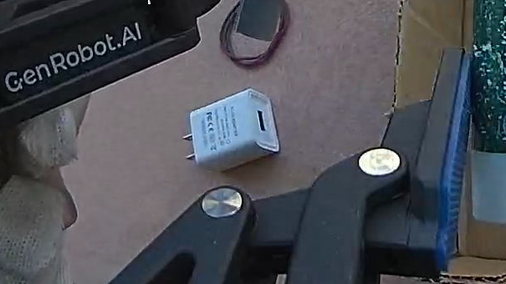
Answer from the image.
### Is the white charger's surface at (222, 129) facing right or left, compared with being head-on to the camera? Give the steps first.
Normal (right, down, forward): x=-0.60, y=-0.19, z=-0.78
Result: Left

